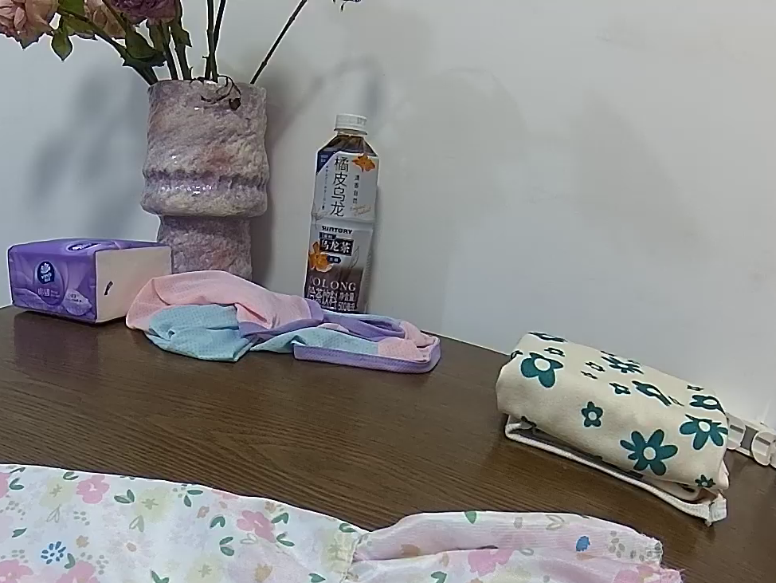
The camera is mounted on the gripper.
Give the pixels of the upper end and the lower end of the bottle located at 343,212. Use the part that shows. 350,114 and 334,311
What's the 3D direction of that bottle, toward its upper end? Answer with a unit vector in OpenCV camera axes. [0.14, -0.98, -0.14]
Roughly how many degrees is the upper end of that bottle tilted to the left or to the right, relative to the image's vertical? 5° right
